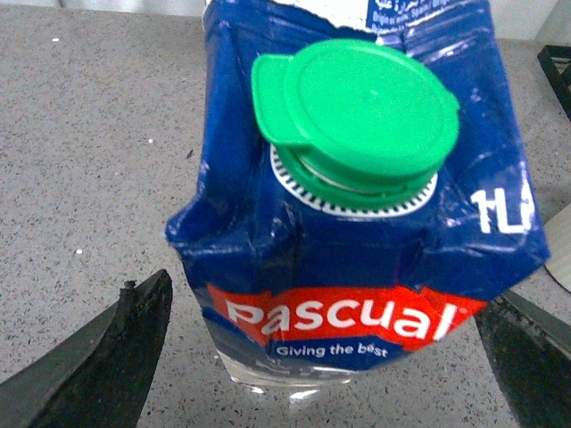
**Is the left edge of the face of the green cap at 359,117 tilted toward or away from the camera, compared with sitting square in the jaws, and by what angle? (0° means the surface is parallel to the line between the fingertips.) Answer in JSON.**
{"direction": "toward", "degrees": 5}

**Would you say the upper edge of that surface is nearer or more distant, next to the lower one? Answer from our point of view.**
more distant

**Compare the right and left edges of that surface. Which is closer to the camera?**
the left edge

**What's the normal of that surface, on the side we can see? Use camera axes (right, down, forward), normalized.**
[0.11, -0.43, -0.90]

